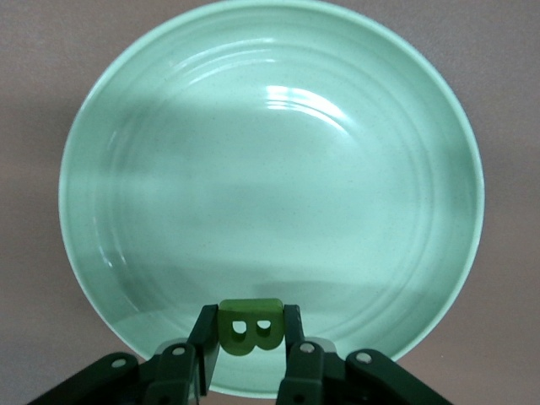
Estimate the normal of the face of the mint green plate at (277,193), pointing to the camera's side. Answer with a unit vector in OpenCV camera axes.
[-0.03, 0.28, -0.96]
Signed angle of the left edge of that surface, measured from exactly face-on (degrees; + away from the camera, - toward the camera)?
0
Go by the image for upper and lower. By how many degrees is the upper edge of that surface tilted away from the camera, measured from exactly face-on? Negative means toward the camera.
-15
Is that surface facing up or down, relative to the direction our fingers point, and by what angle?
down by 10 degrees
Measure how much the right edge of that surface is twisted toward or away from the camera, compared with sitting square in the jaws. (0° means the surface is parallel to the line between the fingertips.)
toward the camera by 2 degrees
